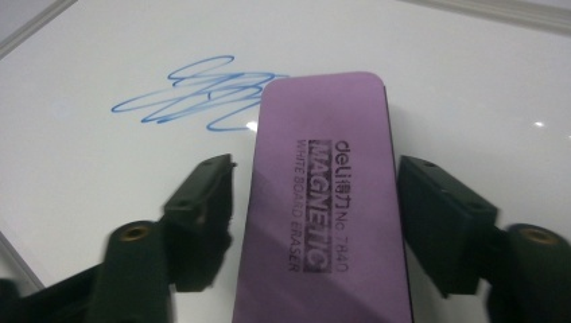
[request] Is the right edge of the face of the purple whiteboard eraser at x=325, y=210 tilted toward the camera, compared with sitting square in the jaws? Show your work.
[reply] Normal (right, down, forward): (-0.16, -0.41, -0.90)
Line between the fingertips: (1.00, 0.01, 0.01)
Result: Yes.
